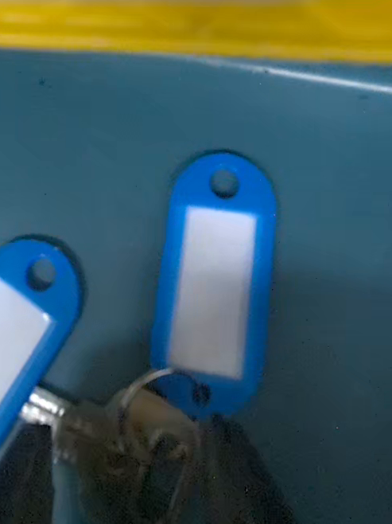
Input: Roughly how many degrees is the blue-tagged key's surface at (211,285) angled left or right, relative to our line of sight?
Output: 5° right
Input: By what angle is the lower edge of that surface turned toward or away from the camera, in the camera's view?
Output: 2° toward the camera
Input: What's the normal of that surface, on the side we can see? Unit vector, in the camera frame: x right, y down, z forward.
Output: x=0.06, y=-0.08, z=-0.99
